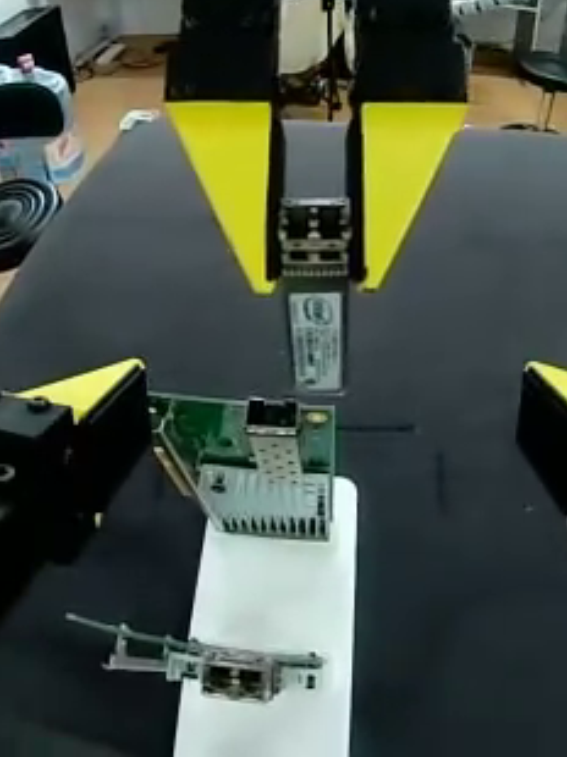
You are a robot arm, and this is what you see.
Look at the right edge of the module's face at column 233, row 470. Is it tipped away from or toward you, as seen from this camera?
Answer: toward me
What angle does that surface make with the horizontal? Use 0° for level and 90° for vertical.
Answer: 85°
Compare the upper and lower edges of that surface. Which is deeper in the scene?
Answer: the lower edge
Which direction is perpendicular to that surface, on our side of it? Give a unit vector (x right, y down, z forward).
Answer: x=-0.08, y=0.78, z=-0.62
